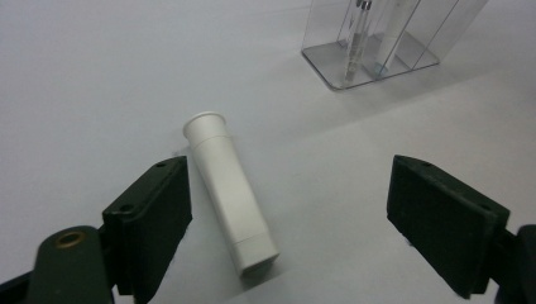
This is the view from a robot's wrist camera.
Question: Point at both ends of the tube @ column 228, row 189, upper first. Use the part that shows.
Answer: column 198, row 114 and column 260, row 266

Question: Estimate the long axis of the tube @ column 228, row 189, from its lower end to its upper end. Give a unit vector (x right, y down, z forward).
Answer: [-0.41, -0.79, 0.46]

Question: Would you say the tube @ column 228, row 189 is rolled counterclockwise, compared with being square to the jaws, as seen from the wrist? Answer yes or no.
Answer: Yes.

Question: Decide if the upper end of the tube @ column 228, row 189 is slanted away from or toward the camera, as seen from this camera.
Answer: Away.

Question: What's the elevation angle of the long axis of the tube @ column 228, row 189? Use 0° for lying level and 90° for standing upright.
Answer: 2°.

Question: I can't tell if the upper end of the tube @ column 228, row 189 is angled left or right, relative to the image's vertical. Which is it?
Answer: Left.

